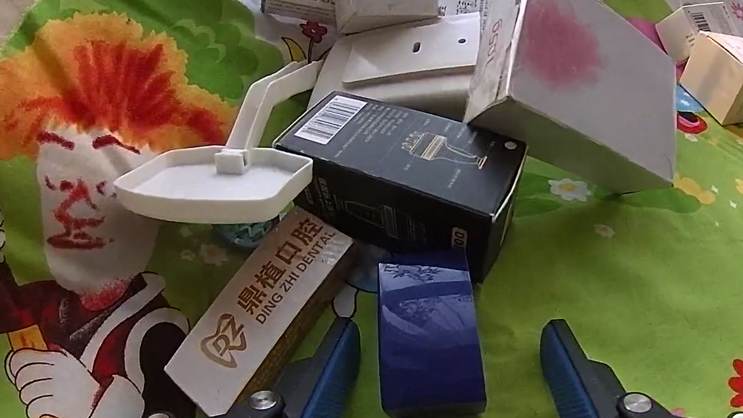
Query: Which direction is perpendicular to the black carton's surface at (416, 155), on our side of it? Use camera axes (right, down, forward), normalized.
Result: (-0.12, -0.63, -0.77)
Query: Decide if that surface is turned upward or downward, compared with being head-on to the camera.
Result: Up.
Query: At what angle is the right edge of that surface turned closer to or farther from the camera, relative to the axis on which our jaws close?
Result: Farther by 1 deg.
